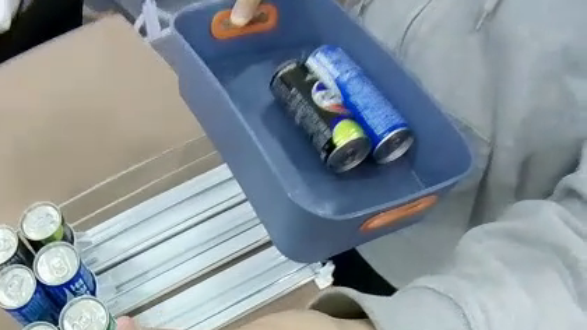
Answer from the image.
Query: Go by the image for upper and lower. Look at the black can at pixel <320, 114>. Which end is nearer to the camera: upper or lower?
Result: The lower end.
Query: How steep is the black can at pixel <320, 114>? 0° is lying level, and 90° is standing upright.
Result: 0°.
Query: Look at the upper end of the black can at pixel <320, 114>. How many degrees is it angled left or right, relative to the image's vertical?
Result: 39° left.
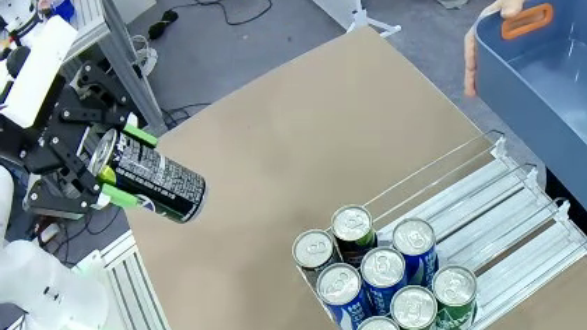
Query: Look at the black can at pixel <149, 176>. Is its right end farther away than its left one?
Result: Yes.
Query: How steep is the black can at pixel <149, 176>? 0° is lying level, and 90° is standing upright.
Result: 63°.
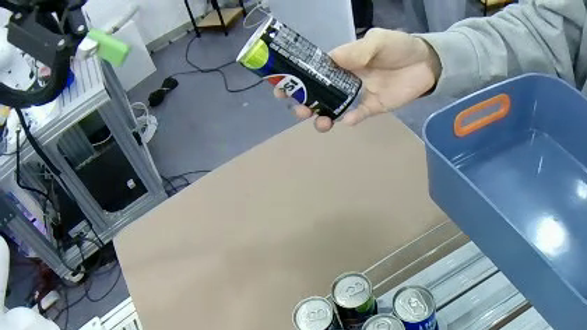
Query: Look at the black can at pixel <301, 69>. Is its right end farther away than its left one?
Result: Yes.
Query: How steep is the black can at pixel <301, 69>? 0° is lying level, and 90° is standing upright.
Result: 54°.
